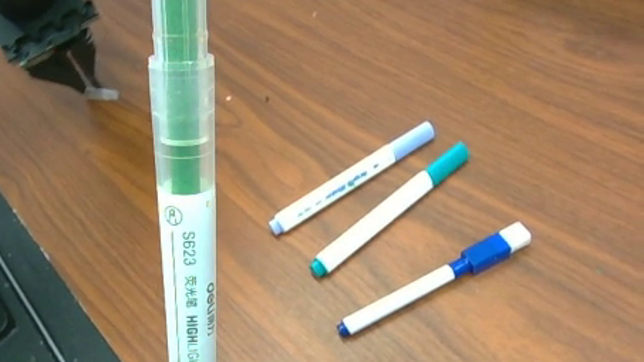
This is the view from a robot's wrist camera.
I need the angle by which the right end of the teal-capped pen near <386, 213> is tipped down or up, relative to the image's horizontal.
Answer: Up by 39°.
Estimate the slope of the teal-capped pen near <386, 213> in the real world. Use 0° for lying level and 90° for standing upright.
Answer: 2°.
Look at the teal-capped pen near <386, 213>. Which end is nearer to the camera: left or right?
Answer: Left.
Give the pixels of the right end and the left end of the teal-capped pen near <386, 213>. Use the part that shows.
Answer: <466, 147> and <313, 273>
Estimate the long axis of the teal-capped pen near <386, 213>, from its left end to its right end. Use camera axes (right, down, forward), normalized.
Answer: (0.74, -0.60, 0.30)
